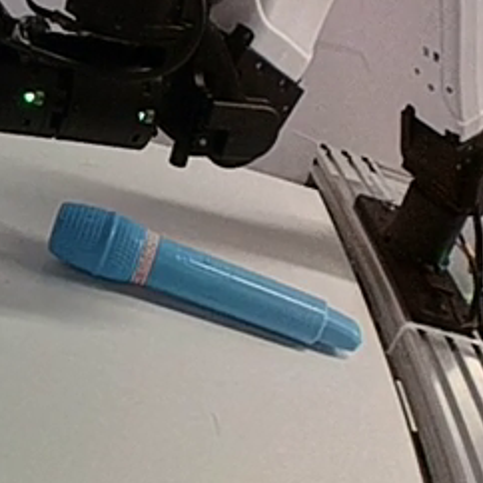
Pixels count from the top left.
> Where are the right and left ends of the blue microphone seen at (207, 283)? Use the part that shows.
(360, 343) and (54, 226)
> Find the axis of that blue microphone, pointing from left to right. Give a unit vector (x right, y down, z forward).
x=0.91, y=0.34, z=0.25
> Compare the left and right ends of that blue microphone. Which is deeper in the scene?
Right.
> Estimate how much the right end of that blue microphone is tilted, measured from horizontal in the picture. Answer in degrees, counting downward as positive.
21
